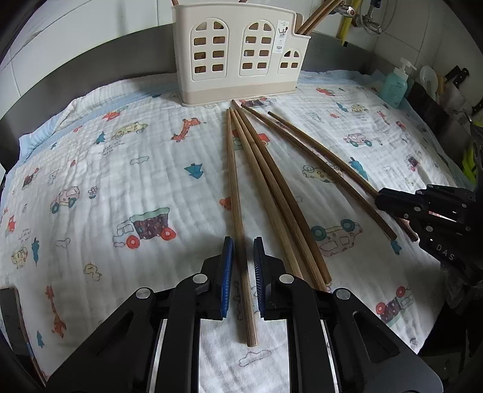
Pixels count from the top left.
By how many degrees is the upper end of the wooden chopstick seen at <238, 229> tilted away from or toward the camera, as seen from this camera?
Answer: 33 degrees away
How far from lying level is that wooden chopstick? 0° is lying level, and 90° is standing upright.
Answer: 1 degree
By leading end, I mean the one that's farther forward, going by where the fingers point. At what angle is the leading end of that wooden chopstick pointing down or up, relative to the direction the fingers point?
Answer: 43 degrees up
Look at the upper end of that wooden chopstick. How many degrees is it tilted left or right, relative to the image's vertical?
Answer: 6 degrees left
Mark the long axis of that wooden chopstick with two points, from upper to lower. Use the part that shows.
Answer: <226, 109> and <252, 346>
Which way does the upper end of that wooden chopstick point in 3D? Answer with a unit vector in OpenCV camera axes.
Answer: x=-0.11, y=-0.85, z=0.51
